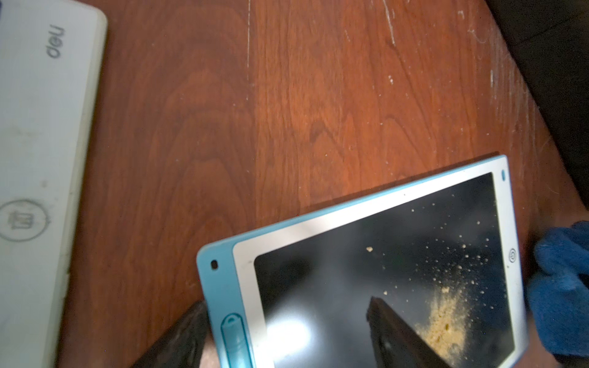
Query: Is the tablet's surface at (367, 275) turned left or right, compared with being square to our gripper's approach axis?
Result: Right.
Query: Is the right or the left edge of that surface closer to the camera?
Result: Left.
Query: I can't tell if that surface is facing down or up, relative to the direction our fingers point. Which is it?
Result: Up.
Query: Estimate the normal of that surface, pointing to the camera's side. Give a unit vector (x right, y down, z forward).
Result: [0.41, -0.05, -0.91]
